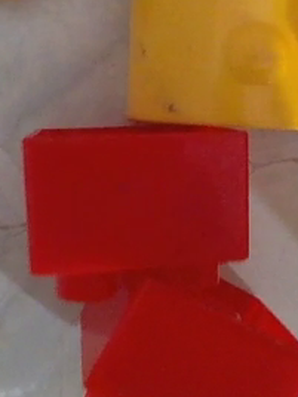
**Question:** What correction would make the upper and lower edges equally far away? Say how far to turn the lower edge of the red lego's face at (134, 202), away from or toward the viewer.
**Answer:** Turn it toward the viewer by 9°

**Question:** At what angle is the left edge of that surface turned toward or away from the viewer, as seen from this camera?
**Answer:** Toward by 5°

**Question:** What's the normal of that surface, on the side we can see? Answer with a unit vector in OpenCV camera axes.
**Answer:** (0.11, 0.16, -0.98)

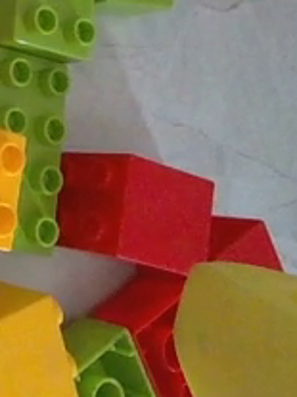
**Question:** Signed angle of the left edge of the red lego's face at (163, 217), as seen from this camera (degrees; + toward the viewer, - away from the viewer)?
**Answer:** 48

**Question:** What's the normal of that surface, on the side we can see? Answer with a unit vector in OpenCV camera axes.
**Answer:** (0.73, 0.04, -0.68)

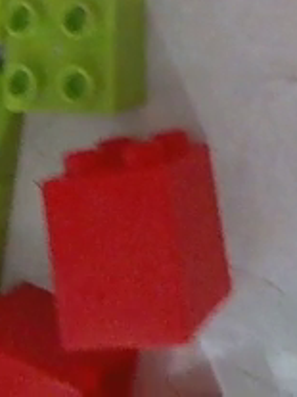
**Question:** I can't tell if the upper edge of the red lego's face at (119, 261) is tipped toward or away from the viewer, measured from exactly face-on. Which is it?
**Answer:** Toward

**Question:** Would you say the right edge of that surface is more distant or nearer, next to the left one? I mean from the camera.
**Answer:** Nearer

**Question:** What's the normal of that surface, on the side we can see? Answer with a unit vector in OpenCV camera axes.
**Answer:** (-0.39, 0.21, -0.90)

